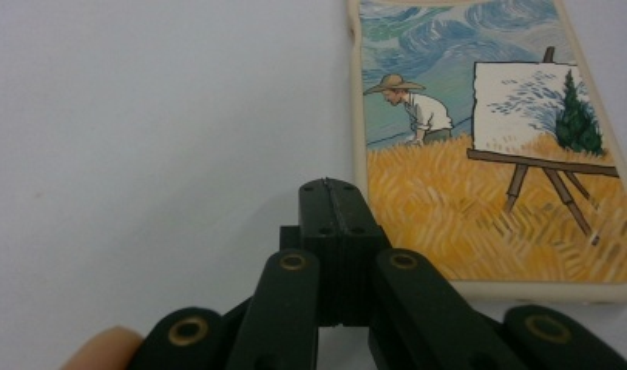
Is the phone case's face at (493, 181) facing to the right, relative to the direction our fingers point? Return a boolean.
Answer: False
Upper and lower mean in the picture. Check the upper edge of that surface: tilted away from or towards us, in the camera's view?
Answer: Away from us
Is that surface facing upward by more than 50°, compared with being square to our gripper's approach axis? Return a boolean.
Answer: False
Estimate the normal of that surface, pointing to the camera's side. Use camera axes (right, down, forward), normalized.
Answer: [-0.09, -0.39, -0.92]
